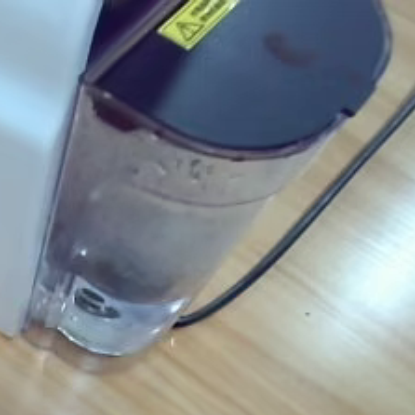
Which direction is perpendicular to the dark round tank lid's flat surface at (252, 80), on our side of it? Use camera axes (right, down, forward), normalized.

x=0.33, y=-0.60, z=-0.73

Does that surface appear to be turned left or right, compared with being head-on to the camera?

Right

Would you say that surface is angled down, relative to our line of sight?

Nope

